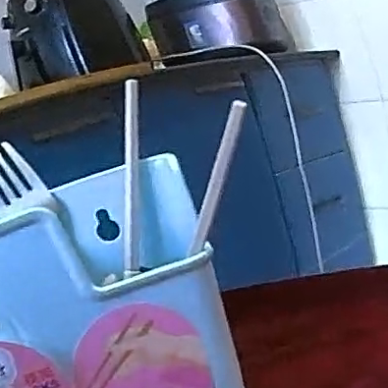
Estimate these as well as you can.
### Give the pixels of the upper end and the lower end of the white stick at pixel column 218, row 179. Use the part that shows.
column 241, row 100 and column 195, row 258

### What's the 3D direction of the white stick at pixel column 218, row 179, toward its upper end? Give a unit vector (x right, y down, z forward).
x=0.24, y=-0.87, z=-0.42

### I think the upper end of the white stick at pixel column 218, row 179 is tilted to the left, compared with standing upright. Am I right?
no

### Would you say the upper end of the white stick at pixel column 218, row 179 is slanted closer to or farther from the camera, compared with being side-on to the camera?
closer

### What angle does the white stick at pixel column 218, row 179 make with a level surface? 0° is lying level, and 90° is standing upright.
54°

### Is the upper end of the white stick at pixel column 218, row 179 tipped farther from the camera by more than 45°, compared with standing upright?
no

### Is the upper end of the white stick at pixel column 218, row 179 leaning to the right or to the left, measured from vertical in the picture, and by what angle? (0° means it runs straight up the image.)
right by 16°

